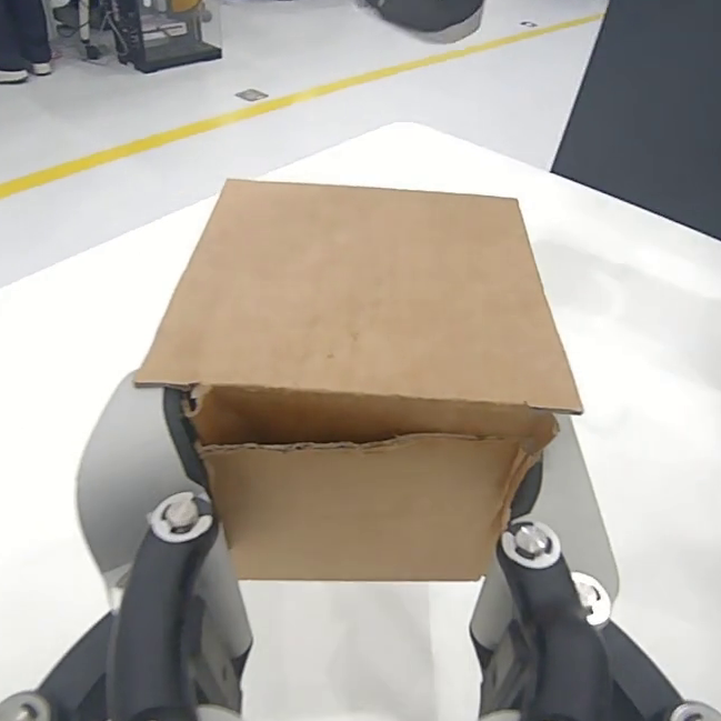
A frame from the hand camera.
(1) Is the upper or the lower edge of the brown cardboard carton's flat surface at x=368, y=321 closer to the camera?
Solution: lower
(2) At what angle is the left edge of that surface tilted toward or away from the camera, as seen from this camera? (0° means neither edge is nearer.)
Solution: 8° toward
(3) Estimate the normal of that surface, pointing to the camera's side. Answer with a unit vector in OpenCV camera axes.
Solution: [0.08, -0.73, -0.68]
